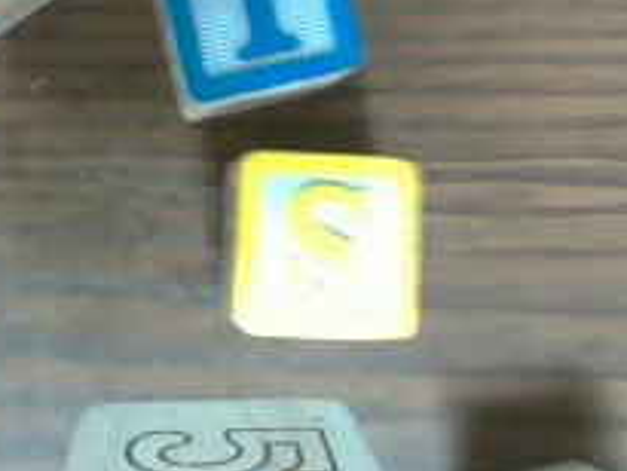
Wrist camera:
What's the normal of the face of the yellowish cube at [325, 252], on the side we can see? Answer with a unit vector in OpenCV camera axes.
[0.17, 0.02, -0.98]
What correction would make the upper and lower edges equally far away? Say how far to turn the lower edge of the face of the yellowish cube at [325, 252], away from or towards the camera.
turn it towards the camera by 2 deg
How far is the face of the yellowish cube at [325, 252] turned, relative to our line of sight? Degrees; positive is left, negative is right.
-11
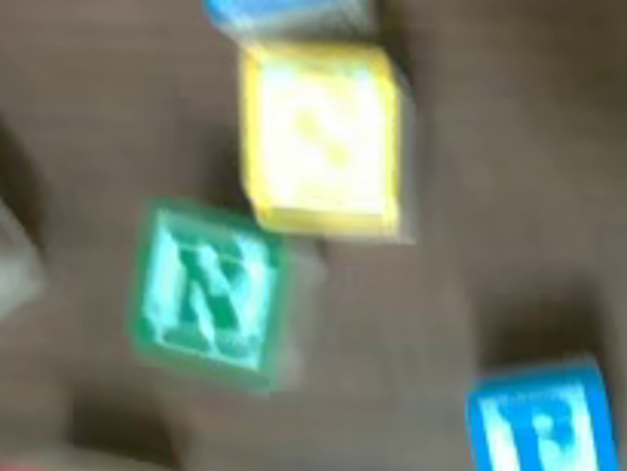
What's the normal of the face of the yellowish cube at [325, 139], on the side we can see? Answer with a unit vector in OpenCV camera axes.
[-0.24, -0.04, -0.97]
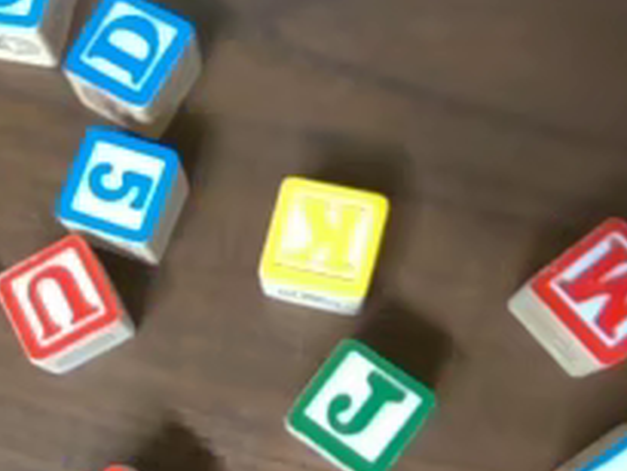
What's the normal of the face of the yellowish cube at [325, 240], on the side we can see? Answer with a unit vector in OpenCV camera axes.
[0.00, -0.24, -0.97]
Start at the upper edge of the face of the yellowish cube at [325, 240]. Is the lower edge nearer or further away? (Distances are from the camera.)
nearer
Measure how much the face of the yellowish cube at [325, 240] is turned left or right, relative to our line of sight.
0 deg
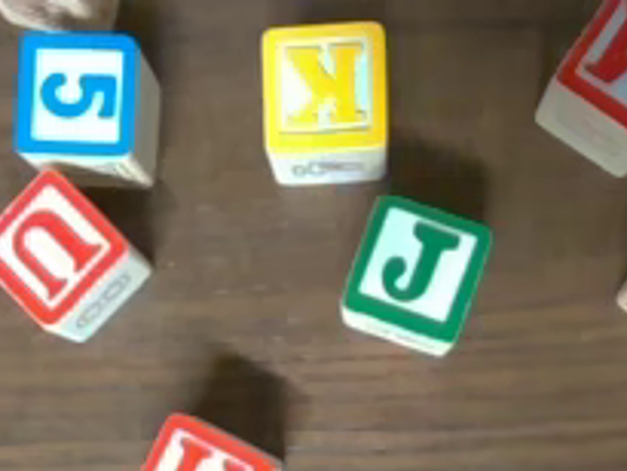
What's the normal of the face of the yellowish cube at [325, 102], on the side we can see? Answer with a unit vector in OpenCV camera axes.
[-0.05, -0.20, -0.98]
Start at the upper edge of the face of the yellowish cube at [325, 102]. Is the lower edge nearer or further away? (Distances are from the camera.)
nearer
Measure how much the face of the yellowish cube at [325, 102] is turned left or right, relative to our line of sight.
left by 3 deg
